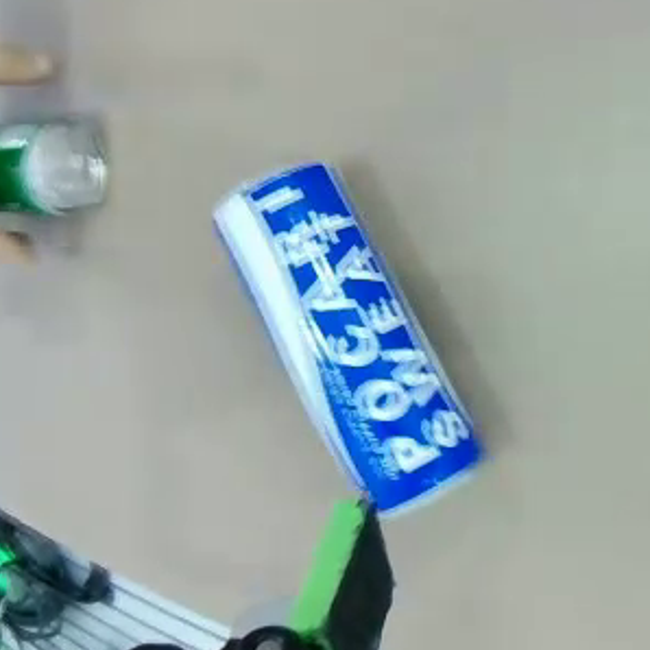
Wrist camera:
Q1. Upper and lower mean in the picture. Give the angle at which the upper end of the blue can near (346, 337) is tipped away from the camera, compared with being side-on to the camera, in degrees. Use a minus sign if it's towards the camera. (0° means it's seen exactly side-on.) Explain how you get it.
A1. Ends: upper (268, 173); lower (433, 496)
Axis, lower to upper (right, down, forward): x=-0.45, y=-0.89, z=0.10
Result: 4

